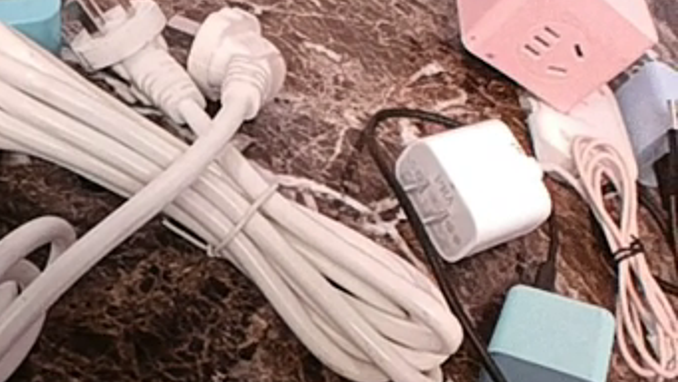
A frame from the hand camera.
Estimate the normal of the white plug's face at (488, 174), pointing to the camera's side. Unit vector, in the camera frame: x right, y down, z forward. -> [0.37, -0.51, -0.78]
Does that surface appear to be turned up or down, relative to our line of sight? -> Up.
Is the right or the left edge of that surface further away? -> The right edge.
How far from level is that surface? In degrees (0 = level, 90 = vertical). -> 2 deg.
